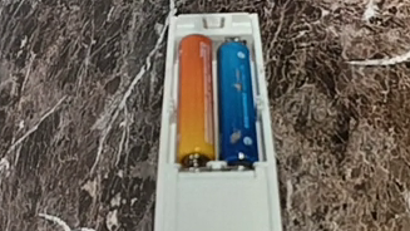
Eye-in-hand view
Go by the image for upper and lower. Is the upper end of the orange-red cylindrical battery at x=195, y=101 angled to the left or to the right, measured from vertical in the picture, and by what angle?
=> Left by 1°.
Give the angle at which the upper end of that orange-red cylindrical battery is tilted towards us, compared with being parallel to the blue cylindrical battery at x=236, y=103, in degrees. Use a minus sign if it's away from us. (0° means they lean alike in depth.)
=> 0
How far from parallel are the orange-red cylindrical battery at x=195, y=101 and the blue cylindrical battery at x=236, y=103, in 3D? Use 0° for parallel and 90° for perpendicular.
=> 3°.
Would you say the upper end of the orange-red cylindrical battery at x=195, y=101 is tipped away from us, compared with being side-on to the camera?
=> Yep.
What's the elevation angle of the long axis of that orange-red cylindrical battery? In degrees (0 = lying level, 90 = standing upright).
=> 11°.
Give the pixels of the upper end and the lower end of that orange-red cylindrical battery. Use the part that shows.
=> x=194, y=35 and x=197, y=166
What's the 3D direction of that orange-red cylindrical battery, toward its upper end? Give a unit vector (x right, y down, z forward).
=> [-0.03, -0.79, 0.61]
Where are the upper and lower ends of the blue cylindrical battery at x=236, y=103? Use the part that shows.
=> x=234, y=40 and x=238, y=165
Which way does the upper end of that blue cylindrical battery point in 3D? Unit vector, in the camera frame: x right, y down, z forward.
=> [0.02, -0.79, 0.61]
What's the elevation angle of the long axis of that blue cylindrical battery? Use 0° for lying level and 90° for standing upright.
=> 12°.
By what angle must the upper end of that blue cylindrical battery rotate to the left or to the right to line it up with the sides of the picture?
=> Turn it right by 2°.
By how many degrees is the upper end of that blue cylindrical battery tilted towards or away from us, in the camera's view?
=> Away by 40°.
